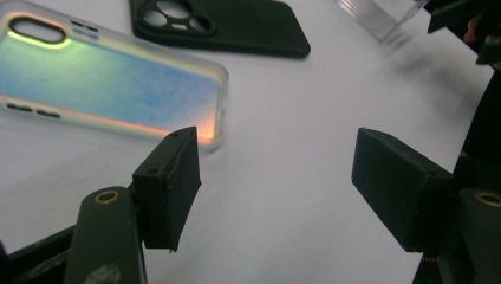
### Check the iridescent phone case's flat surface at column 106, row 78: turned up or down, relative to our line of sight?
Up

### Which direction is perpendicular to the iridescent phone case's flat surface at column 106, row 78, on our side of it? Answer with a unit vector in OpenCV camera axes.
[0.36, -0.47, -0.80]

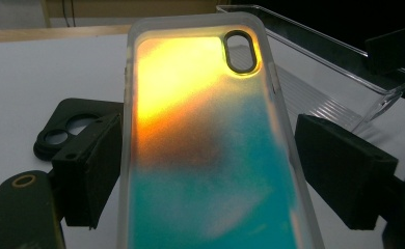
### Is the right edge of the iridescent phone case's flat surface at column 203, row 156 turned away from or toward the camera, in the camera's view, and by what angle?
Away by 3°

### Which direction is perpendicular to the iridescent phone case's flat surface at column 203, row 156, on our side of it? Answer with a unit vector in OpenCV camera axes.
[0.05, -0.43, -0.90]

